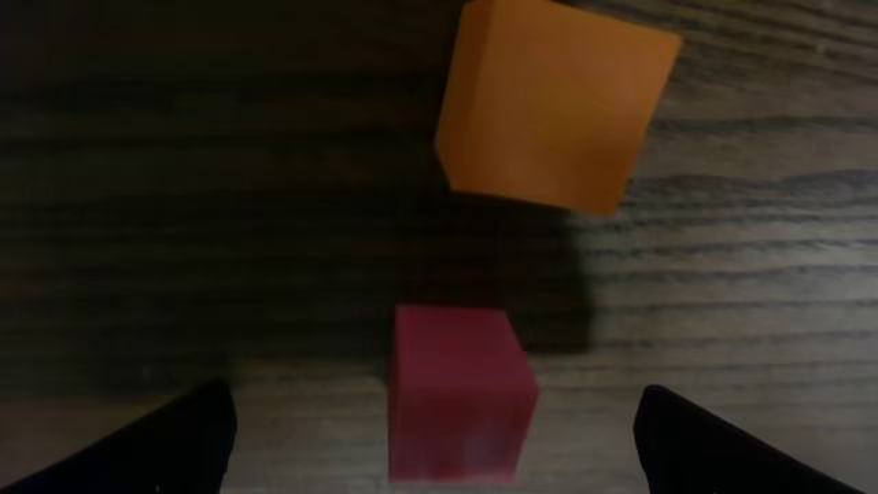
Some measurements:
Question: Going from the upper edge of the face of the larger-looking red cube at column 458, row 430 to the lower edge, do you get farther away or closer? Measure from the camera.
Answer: farther away

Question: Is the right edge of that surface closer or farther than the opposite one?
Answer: farther

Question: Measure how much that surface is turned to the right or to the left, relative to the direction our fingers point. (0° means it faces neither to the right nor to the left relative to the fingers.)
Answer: to the right by 8 degrees

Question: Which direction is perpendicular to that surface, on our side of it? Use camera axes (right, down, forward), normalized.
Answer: [0.10, 0.40, -0.91]

